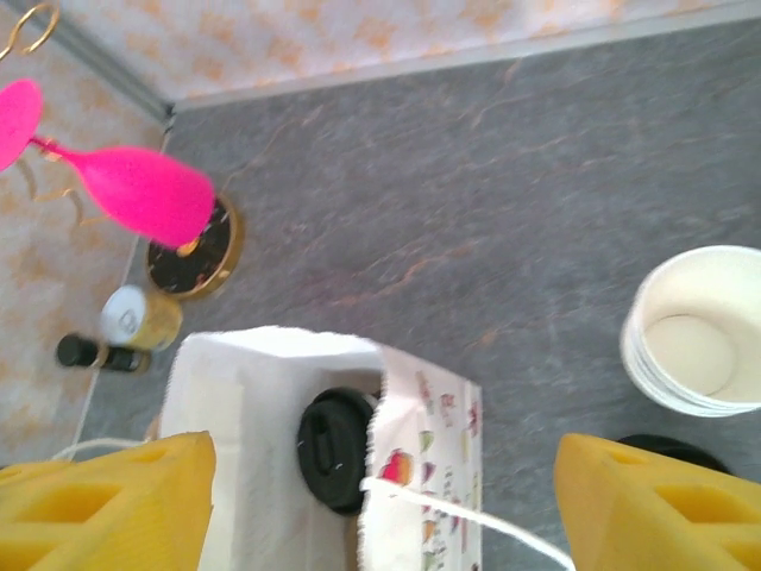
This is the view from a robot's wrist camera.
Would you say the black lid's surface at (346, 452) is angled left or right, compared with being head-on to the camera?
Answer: Left.
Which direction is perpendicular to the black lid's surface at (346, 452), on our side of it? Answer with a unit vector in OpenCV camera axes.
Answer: [-0.51, -0.15, -0.85]
